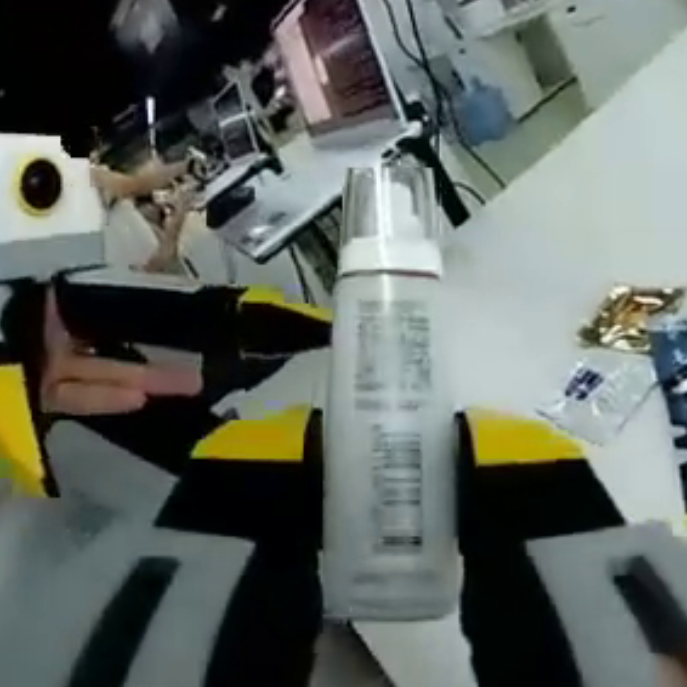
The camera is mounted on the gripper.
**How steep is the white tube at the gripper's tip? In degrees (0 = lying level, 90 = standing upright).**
31°.

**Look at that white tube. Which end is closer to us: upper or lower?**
The lower end.

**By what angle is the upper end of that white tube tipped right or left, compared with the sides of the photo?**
0°.

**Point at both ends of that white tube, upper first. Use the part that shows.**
(388, 166) and (387, 619)

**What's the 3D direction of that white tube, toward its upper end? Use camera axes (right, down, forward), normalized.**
(0.05, -0.93, 0.36)

